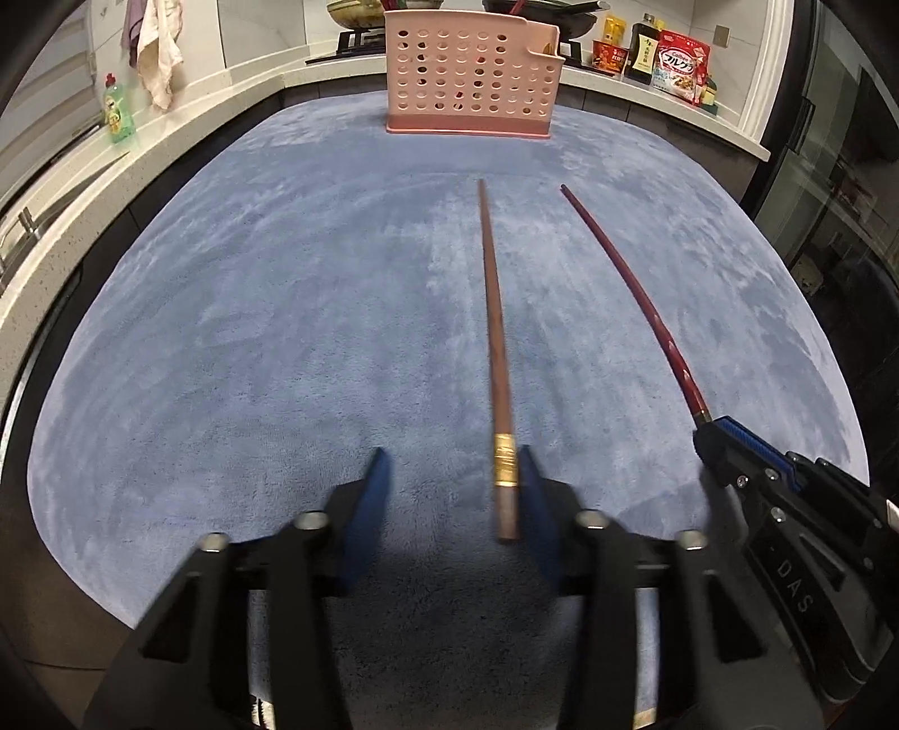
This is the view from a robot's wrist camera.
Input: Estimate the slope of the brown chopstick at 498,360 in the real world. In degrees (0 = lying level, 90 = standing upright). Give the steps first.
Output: Ends: upper 480,180; lower 508,541
Axis, lower to upper (right, down, forward): x=0.01, y=-0.84, z=0.54
Up: x=0.05, y=-0.54, z=-0.84
Result: 0 degrees
